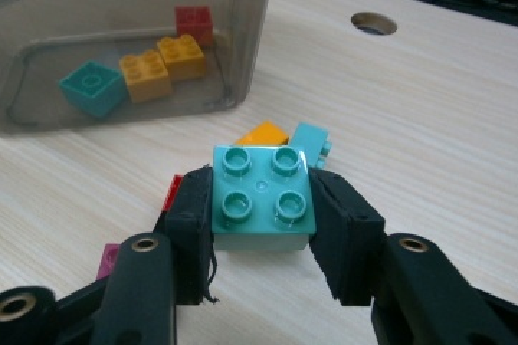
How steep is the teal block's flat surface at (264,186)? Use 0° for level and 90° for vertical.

4 degrees

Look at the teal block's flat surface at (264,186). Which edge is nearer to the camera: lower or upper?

Lower

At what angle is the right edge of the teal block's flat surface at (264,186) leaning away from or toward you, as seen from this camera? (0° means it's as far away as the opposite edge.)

4 degrees away

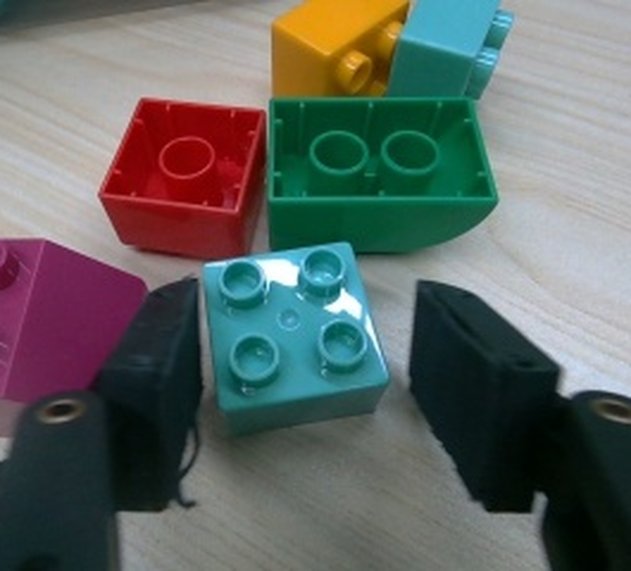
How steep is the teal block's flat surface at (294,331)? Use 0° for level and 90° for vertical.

3 degrees

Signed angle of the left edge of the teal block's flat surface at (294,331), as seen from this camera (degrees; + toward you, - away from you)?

1

